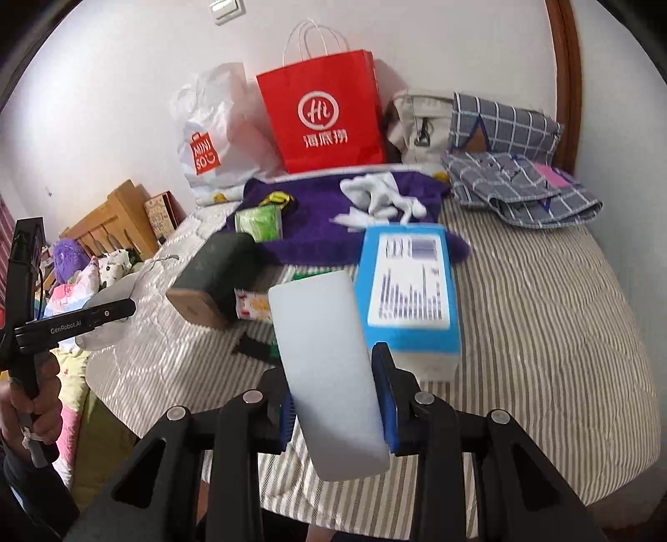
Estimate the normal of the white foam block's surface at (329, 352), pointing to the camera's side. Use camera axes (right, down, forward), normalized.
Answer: [-0.06, -0.30, -0.95]
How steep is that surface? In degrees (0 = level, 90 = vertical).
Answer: 30°.
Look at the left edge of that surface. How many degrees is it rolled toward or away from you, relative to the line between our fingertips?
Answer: Away by 2°.
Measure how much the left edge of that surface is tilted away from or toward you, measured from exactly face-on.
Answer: Away by 4°.
